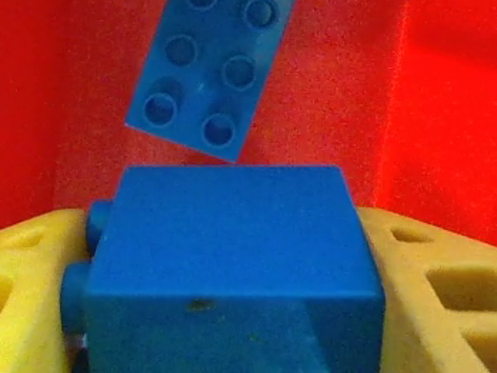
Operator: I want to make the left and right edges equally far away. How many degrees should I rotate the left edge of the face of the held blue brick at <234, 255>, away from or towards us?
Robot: Turn it away from us by 3°
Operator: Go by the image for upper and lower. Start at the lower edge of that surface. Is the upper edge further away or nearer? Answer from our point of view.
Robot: Further away
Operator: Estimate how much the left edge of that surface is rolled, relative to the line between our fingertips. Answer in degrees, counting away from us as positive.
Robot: -2
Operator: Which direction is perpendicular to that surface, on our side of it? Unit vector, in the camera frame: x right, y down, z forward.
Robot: (0.05, -0.82, -0.57)
